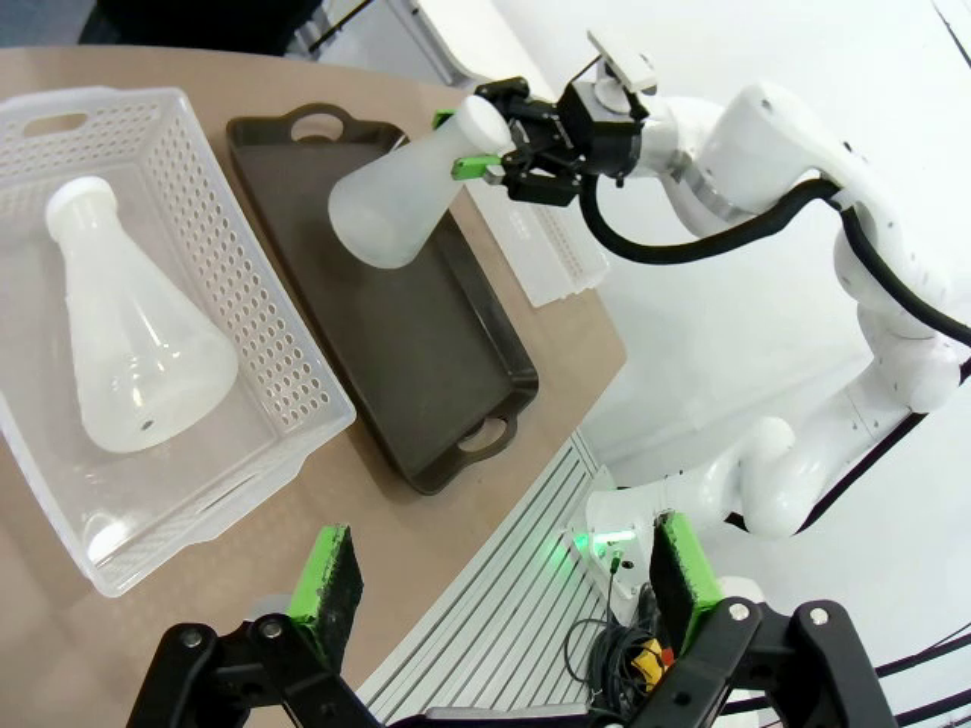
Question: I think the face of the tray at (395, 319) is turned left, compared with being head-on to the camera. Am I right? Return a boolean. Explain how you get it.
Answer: Normal (right, down, forward): (0.76, -0.36, -0.54)
Result: false

